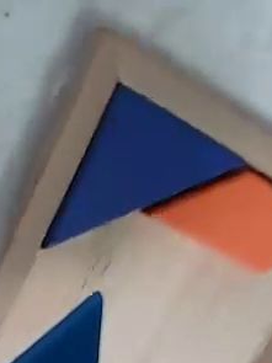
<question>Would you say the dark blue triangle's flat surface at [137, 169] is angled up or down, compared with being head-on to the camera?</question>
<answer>down</answer>
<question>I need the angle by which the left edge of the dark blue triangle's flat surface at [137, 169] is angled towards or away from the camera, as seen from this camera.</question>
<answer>towards by 29°</answer>
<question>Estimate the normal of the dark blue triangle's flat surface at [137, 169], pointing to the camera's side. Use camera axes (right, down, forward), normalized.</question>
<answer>x=0.48, y=0.22, z=-0.85</answer>
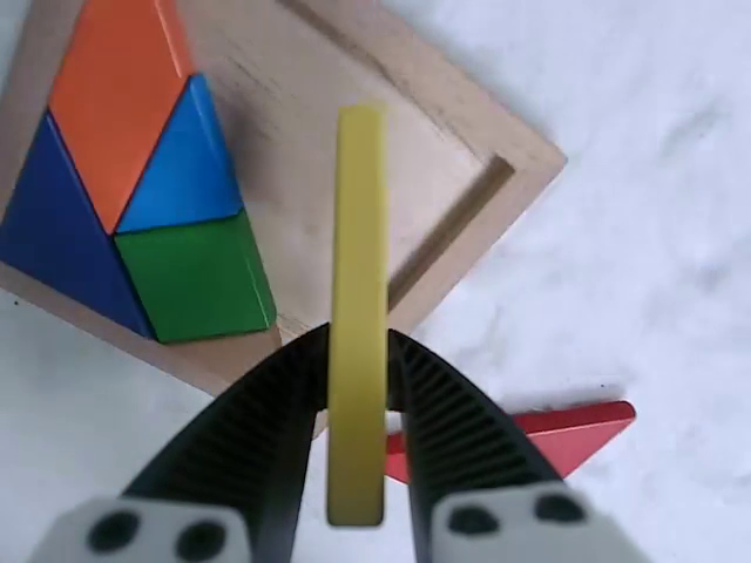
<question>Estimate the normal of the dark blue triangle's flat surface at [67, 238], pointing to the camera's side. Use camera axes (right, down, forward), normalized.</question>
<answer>x=-0.06, y=0.48, z=-0.88</answer>
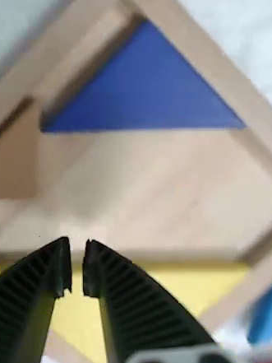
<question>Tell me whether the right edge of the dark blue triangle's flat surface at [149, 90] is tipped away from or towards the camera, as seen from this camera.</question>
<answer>away</answer>
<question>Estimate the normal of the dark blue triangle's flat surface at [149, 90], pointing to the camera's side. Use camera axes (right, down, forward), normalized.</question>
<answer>x=0.16, y=0.23, z=-0.96</answer>
